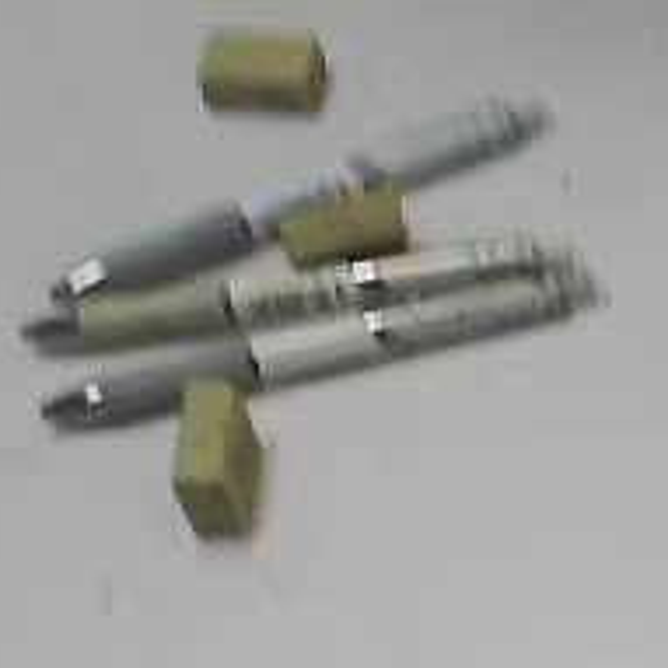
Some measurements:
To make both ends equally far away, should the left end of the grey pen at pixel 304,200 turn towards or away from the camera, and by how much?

Turn it away from the camera by 11°

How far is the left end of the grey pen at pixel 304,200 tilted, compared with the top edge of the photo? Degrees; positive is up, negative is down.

-21

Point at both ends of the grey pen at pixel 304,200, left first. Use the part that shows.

53,298 and 542,106

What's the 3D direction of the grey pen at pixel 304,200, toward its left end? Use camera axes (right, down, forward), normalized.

x=-0.90, y=0.41, z=-0.16

